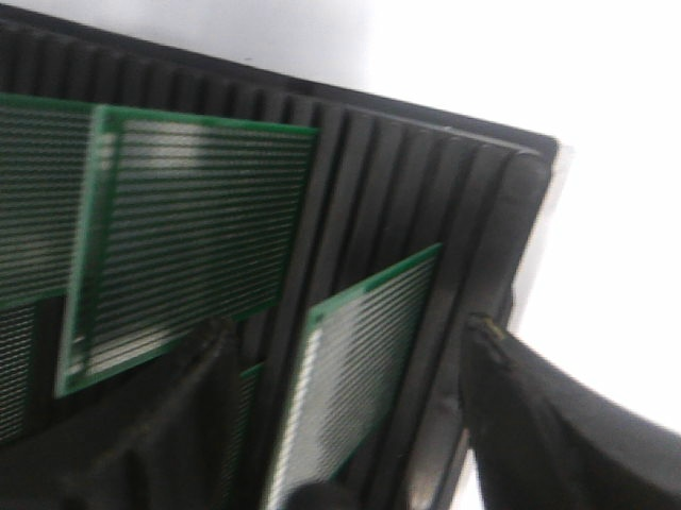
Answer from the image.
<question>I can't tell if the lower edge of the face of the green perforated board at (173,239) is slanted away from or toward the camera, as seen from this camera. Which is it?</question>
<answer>away</answer>
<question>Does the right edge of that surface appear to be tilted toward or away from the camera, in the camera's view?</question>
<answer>away</answer>
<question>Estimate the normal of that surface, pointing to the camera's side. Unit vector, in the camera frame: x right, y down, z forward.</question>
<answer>x=0.85, y=0.34, z=-0.41</answer>
